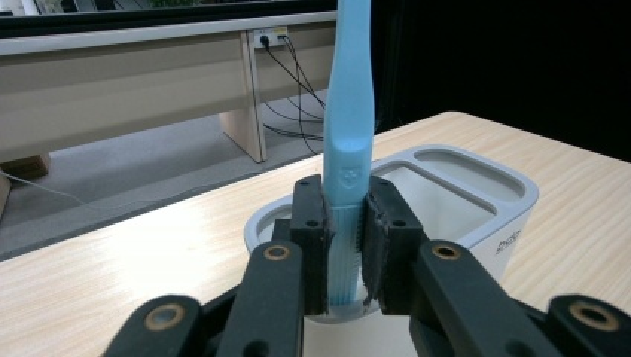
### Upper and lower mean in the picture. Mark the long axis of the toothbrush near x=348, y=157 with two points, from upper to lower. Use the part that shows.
x=352, y=0 and x=344, y=306

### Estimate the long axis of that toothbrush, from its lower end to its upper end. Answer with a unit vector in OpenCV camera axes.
(-0.01, -0.94, -0.33)

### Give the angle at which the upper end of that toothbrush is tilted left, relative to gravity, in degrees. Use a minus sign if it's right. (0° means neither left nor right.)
0

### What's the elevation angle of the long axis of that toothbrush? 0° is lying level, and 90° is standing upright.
78°

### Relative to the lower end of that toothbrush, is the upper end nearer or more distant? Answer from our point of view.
nearer

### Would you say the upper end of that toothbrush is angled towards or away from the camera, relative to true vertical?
away from the camera

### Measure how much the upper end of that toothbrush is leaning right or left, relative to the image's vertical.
2° right

